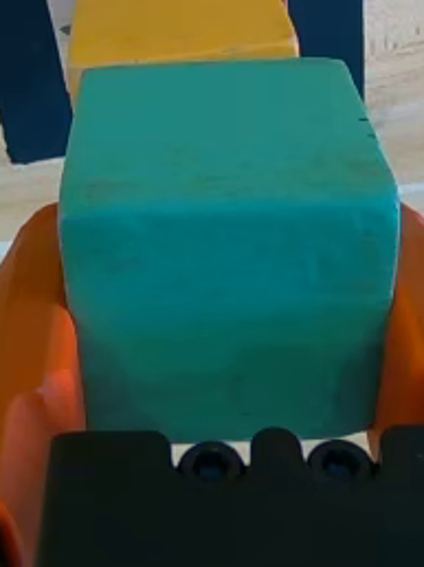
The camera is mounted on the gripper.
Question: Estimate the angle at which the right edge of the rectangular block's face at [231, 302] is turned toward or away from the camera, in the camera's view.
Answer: Away by 6 degrees

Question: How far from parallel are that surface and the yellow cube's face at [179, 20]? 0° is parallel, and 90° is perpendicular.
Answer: 88 degrees

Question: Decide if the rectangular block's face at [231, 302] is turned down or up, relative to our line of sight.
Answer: Down

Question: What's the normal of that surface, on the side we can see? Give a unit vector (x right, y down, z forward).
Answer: (0.06, 0.61, -0.79)

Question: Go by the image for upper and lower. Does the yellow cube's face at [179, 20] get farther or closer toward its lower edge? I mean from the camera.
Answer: Closer

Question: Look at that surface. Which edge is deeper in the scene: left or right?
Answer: Left

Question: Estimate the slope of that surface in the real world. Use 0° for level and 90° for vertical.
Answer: 90 degrees

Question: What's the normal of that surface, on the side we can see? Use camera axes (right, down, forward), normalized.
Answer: (-0.09, -0.77, -0.63)

